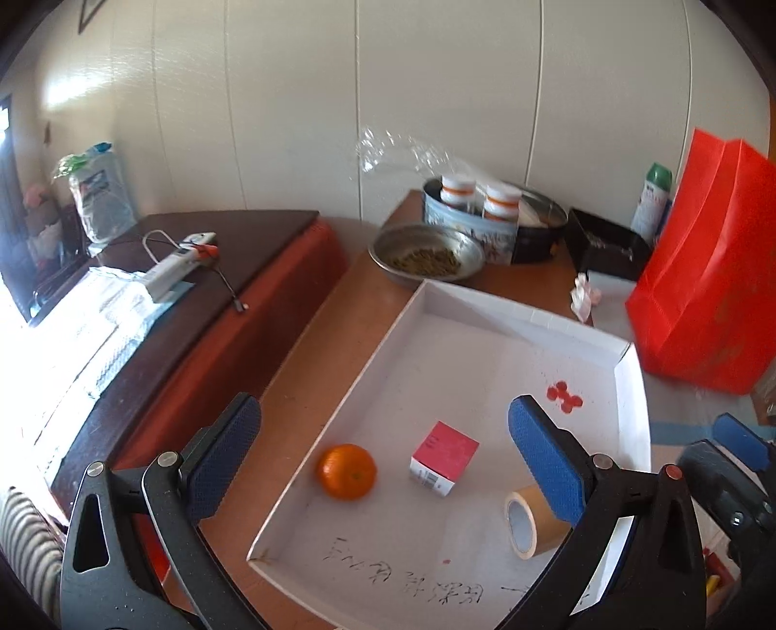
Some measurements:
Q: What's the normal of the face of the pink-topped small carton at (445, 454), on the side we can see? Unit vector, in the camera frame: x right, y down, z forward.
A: (0.01, -0.71, -0.71)
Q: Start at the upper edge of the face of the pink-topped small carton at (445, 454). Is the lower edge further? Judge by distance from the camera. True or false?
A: False.
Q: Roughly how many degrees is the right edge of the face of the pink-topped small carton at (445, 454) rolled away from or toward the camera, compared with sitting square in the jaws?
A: 1 deg toward the camera.
